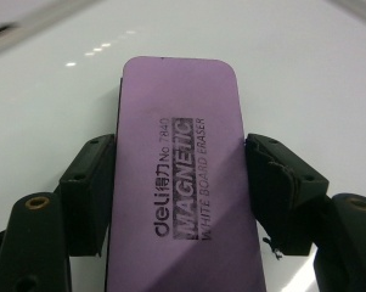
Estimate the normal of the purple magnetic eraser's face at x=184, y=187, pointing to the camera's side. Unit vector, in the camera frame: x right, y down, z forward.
x=0.13, y=-0.42, z=-0.90
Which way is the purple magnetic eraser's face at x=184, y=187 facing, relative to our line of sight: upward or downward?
Up.
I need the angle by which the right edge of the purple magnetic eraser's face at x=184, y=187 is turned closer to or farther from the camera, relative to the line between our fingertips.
Farther by 2°.
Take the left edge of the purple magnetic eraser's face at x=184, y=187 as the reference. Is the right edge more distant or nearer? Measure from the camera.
More distant.
